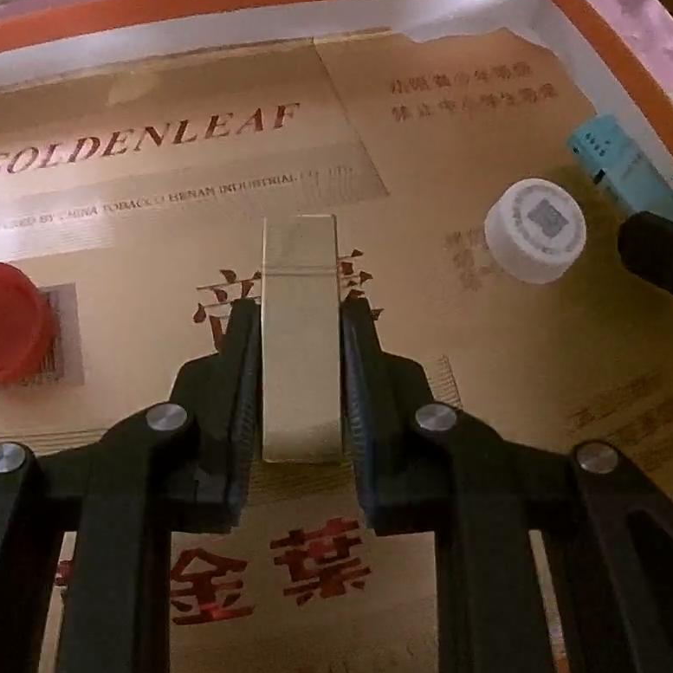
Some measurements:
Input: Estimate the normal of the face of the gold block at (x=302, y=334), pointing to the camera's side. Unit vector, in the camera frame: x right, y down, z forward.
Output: [0.04, -0.32, -0.95]
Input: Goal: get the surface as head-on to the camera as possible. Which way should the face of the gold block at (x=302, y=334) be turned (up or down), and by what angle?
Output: Turn it down by 19 deg.
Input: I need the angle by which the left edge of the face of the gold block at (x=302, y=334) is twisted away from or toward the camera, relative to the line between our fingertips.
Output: Away by 2 deg.
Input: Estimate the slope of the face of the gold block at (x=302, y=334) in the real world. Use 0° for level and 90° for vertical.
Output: 5 deg.
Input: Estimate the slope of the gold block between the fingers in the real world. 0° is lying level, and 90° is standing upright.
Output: 4 deg.
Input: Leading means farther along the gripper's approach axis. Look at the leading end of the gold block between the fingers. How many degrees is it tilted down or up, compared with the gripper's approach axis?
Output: Up by 39 deg.
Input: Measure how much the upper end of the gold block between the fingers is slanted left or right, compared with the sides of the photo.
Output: Right by 1 deg.
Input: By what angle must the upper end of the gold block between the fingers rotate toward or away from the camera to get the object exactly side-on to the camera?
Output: Turn it toward the camera by 19 deg.
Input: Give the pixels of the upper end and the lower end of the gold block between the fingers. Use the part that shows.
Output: (x=304, y=214) and (x=301, y=463)
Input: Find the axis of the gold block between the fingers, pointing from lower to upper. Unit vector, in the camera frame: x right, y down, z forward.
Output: [-0.02, -0.95, 0.32]
